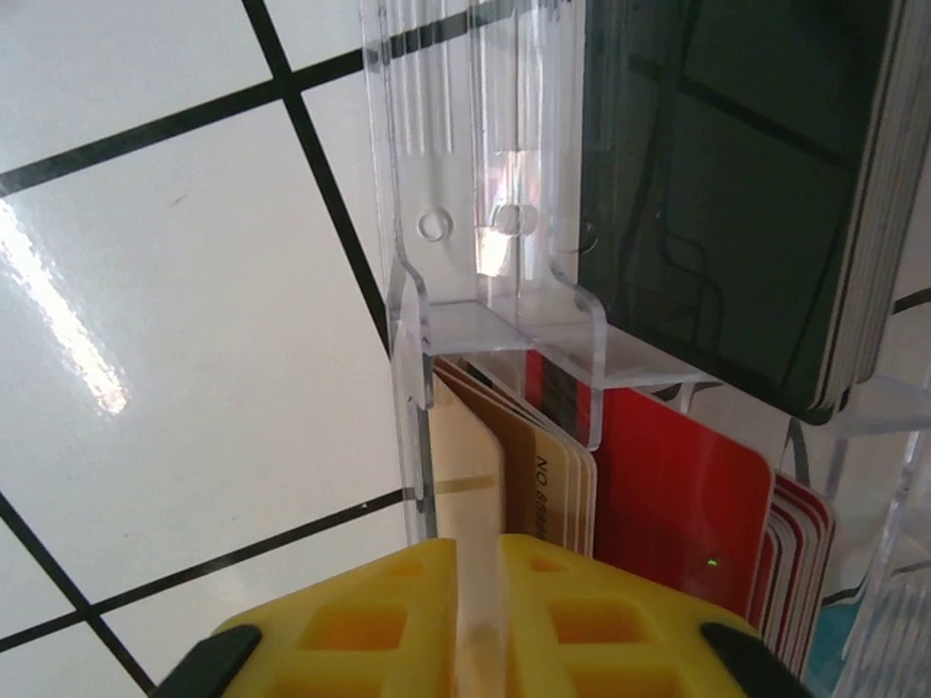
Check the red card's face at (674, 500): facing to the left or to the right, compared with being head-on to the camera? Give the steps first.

Normal (right, down, forward): x=-0.82, y=0.13, z=-0.55
Result: left

